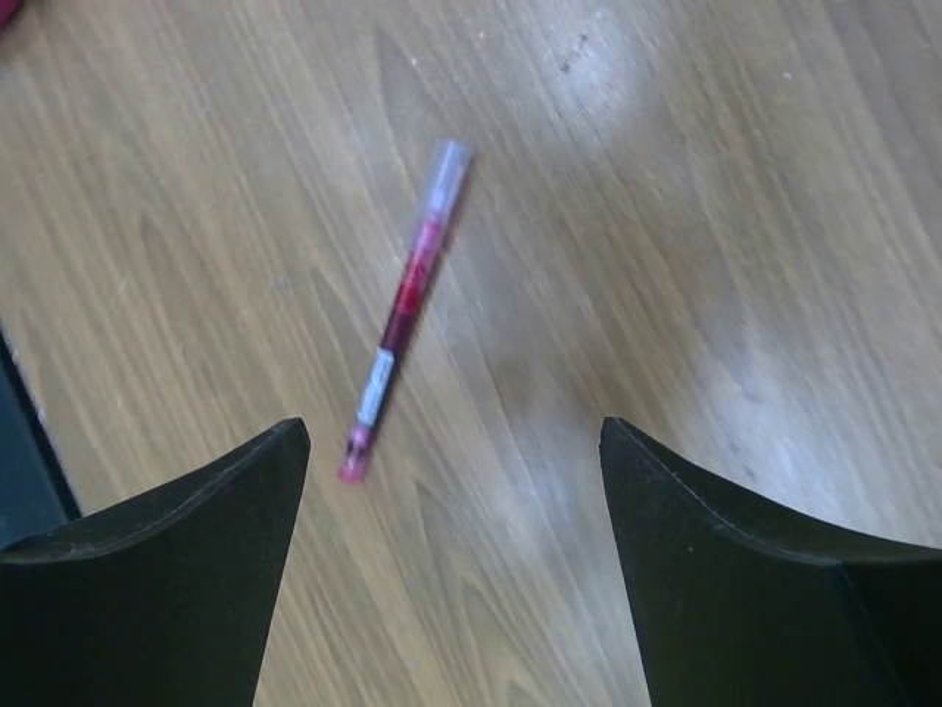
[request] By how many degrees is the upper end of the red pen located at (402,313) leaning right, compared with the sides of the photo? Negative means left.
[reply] 18
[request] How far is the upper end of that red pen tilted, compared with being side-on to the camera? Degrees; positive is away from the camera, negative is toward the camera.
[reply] -10
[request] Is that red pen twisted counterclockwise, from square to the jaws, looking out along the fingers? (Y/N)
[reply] N
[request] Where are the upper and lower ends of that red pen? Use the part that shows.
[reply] (459,142) and (347,482)
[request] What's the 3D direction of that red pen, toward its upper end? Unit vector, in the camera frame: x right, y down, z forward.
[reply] x=0.33, y=-0.93, z=-0.19
